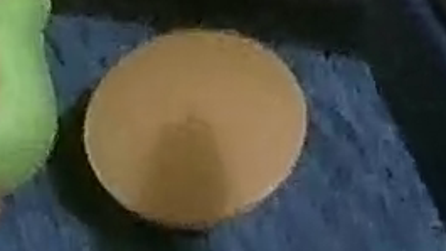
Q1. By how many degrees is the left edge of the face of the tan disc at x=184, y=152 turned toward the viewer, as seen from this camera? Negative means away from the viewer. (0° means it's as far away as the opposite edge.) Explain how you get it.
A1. Normal (right, down, forward): [-0.08, -0.44, -0.89]
Result: -7

